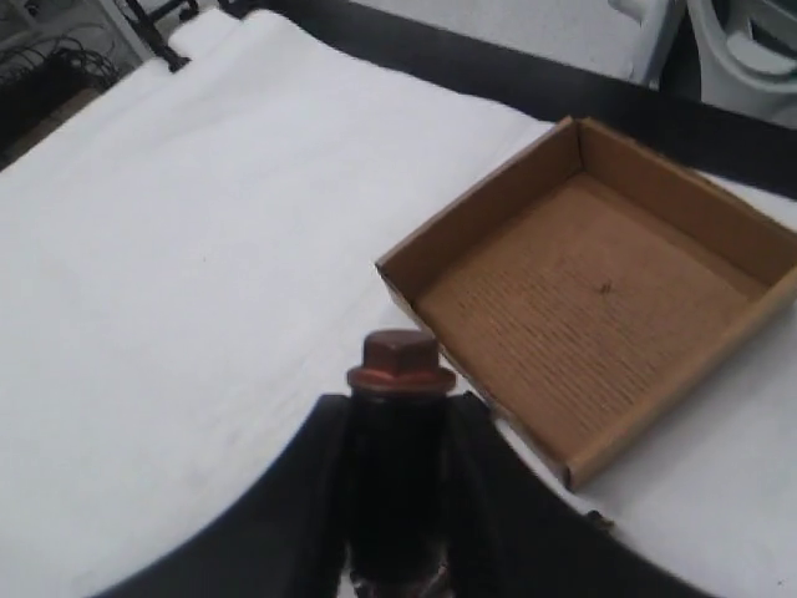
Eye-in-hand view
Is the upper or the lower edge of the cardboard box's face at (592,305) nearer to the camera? lower
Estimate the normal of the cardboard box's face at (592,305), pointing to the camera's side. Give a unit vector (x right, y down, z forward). x=-0.25, y=-0.53, z=-0.81
